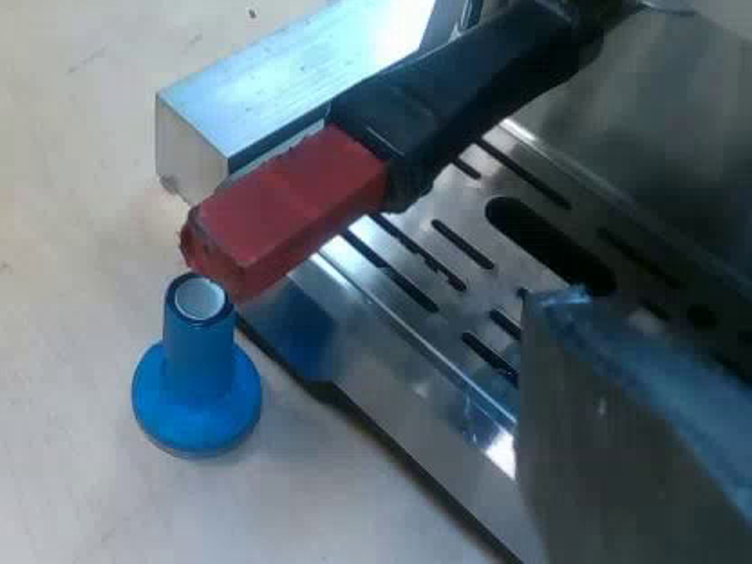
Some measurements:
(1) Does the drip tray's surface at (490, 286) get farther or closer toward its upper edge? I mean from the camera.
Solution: farther
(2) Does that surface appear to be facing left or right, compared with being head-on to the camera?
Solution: right
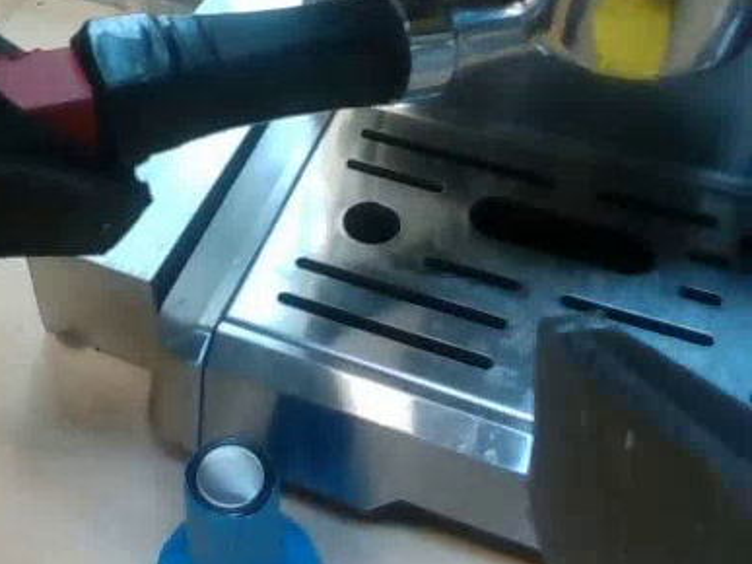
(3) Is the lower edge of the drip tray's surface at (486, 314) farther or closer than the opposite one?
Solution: closer
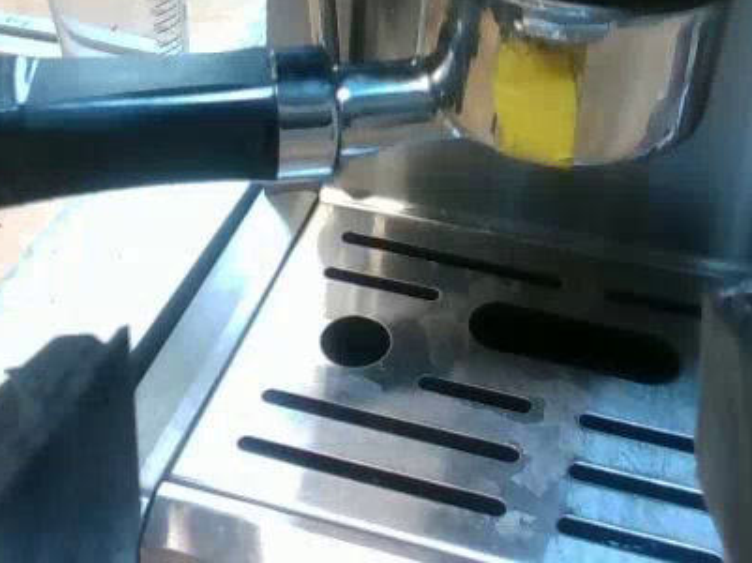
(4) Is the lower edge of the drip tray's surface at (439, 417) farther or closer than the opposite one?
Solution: closer
